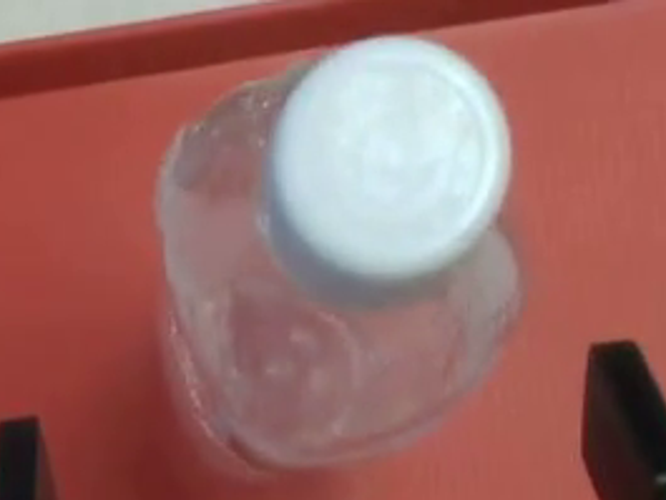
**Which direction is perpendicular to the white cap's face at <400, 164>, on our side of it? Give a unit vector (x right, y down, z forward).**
[0.06, -0.09, -0.99]

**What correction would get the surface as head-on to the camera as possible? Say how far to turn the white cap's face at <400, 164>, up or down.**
Turn it 8 deg down.

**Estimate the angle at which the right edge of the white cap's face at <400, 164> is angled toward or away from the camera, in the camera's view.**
6 deg away.

